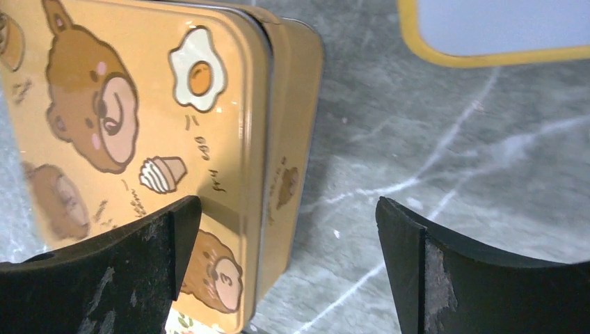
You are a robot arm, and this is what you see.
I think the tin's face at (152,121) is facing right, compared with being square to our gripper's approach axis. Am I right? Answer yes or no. No
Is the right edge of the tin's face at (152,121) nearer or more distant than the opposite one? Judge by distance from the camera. Nearer
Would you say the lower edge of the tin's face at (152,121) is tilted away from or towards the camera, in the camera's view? Away
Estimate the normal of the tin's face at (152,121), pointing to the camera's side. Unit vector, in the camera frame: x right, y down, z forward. [-0.41, 0.34, -0.85]
